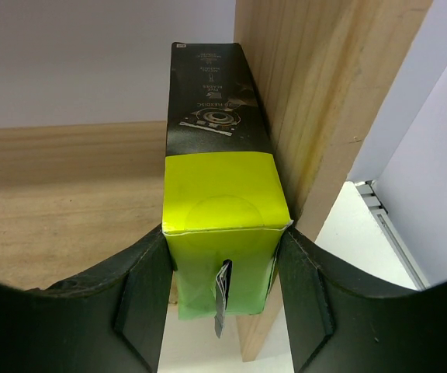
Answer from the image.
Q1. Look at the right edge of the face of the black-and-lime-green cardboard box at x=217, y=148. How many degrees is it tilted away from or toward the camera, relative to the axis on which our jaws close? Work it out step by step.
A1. Normal (right, down, forward): (0.04, -0.67, -0.75)
Line between the fingertips: (1.00, 0.00, 0.00)
Result: away from the camera by 2 degrees

